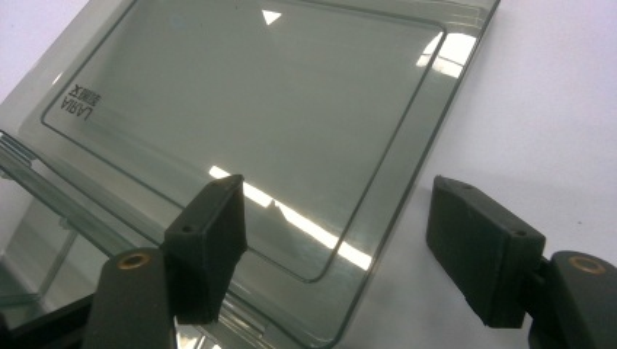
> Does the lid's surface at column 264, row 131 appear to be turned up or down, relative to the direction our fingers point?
Up
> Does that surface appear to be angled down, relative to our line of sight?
No
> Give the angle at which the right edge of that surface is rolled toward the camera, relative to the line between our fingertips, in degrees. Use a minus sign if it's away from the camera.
20
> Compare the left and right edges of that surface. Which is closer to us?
The right edge
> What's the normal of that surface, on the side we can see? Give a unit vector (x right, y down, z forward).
x=-0.33, y=-0.25, z=-0.91
